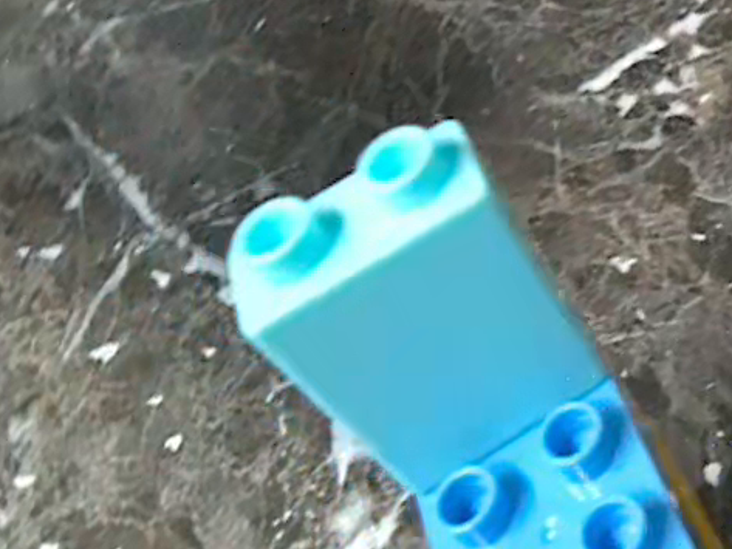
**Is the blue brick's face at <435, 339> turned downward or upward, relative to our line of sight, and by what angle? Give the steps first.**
Normal (right, down, forward): (0.13, 0.60, -0.79)
Result: 41 degrees down.

